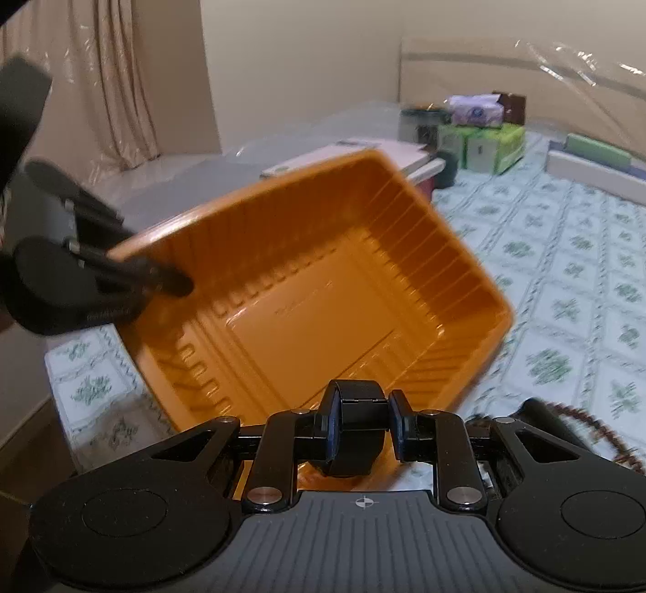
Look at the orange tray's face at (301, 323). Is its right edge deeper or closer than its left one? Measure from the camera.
Deeper

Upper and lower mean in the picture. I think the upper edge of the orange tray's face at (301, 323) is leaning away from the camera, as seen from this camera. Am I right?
Yes

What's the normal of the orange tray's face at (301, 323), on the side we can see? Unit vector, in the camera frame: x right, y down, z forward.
[0.30, -0.43, -0.85]

